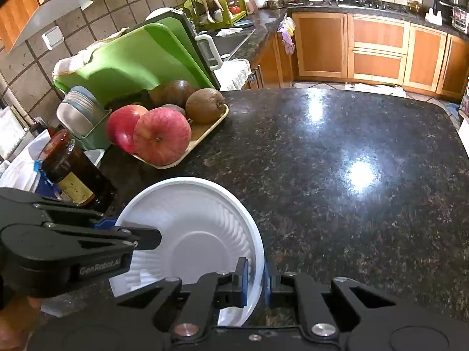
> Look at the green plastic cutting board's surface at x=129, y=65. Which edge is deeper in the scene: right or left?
left
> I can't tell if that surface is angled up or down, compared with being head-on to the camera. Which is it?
down
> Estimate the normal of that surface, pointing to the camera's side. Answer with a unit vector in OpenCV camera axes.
[-0.15, 0.94, -0.32]
